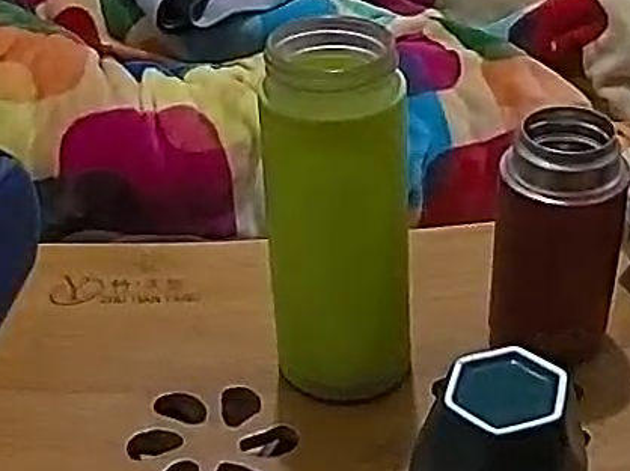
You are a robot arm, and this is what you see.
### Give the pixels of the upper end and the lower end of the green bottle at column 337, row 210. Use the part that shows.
column 330, row 17 and column 348, row 401

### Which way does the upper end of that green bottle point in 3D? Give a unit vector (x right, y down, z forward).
x=-0.04, y=-0.82, z=-0.57

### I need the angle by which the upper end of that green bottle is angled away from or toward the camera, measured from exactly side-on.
35° toward

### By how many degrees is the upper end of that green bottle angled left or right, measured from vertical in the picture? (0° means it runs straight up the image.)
3° left

